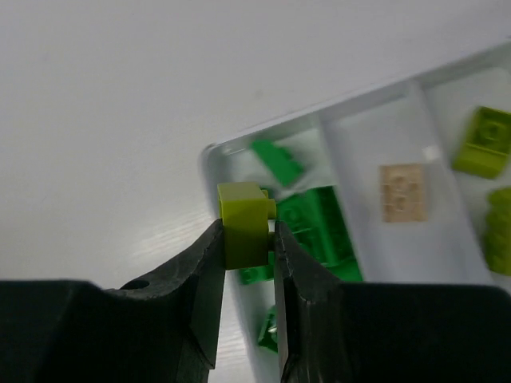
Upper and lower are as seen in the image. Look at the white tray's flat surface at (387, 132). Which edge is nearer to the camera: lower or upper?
The lower edge
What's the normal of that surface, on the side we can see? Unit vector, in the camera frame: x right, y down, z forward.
(-0.26, -0.08, -0.96)
